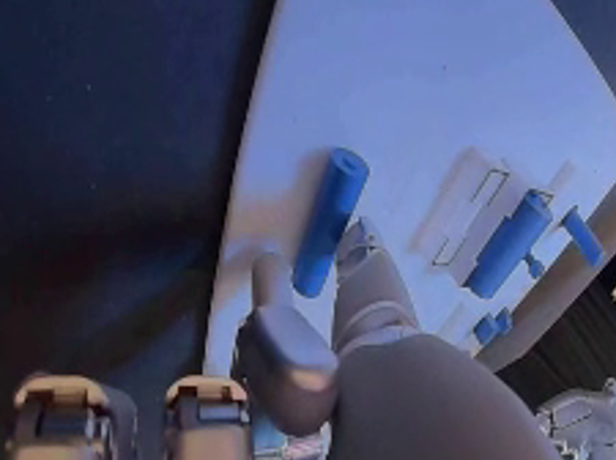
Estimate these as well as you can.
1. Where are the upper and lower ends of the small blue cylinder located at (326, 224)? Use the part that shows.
(354, 154) and (300, 294)
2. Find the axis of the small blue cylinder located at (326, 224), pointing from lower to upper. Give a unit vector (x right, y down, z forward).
(0.32, -0.75, -0.58)
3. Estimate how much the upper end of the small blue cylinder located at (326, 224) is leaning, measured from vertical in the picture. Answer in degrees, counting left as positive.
-21
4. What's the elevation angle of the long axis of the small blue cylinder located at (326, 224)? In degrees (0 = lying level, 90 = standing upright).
0 degrees.
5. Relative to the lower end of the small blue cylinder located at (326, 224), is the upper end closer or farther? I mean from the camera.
Closer.
